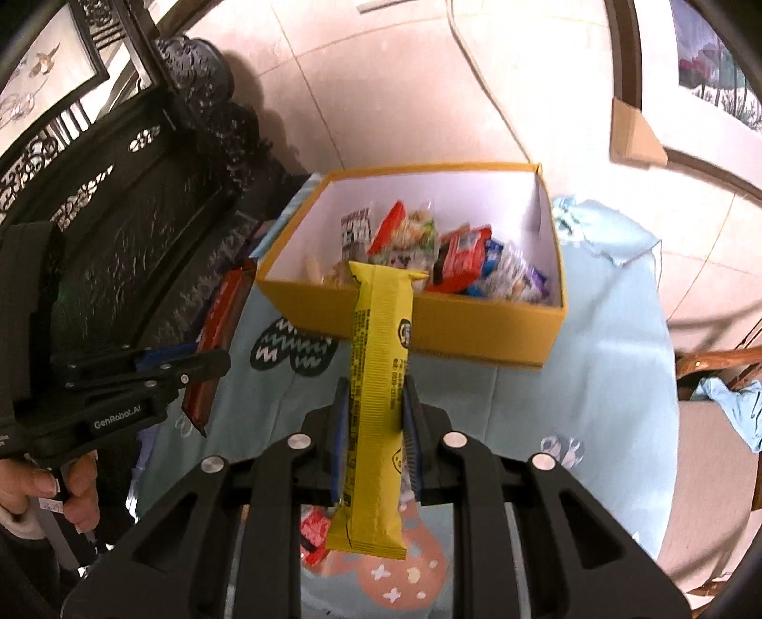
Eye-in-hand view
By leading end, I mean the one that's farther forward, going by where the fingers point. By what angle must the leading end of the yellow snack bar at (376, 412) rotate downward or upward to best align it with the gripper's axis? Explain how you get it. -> Ends: upper (384, 263); lower (367, 558)
Axis, lower to upper (right, down, forward): [0.05, -0.97, 0.22]
Fingers: [-0.01, -0.25, 0.97]
Result: Turn it down by 63°
